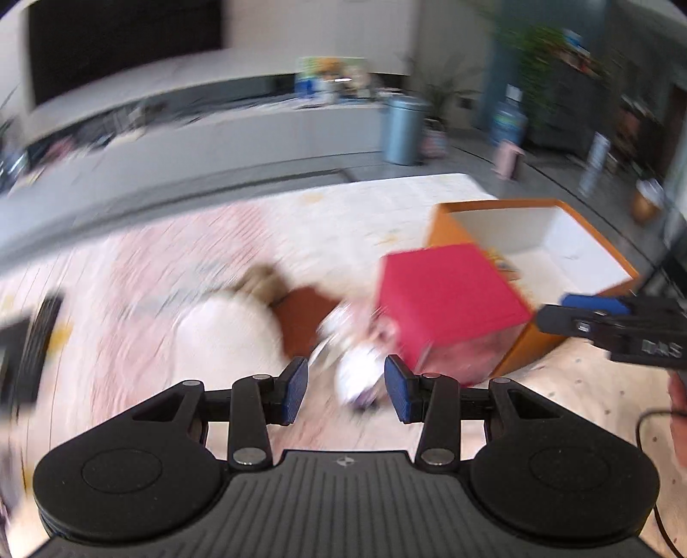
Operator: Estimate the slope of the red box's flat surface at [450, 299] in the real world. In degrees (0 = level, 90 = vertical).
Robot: 2 deg.
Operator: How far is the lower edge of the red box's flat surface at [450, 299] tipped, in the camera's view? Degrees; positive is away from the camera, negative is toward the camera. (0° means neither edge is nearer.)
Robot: -44
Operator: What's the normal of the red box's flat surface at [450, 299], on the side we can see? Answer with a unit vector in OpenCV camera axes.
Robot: x=0.06, y=-0.70, z=-0.71
